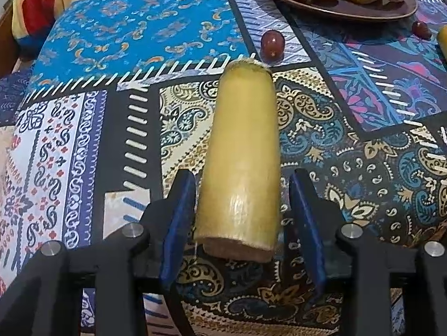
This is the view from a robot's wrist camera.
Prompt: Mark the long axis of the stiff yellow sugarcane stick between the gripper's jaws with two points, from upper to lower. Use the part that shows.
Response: x=250, y=59 and x=235, y=260

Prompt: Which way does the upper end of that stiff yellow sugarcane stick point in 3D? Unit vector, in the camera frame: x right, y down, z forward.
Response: (0.10, -0.87, 0.48)

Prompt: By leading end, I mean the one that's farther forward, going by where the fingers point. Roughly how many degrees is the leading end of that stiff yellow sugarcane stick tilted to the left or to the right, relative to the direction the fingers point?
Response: 4° right

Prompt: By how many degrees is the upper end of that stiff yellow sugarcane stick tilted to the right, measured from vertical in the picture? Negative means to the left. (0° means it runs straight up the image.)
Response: 4

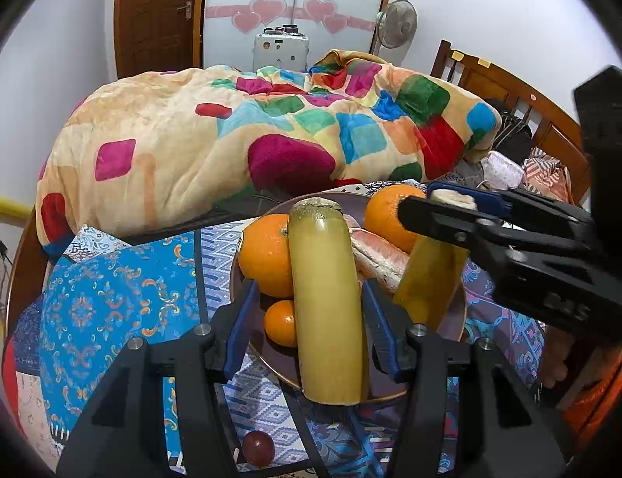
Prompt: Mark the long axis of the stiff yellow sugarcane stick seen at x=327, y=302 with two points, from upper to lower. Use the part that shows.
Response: x=314, y=197 and x=339, y=406

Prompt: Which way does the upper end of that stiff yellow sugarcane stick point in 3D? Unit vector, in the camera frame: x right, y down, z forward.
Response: (-0.10, -0.92, 0.37)

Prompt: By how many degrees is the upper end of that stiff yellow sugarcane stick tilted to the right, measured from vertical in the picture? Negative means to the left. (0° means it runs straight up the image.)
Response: -7

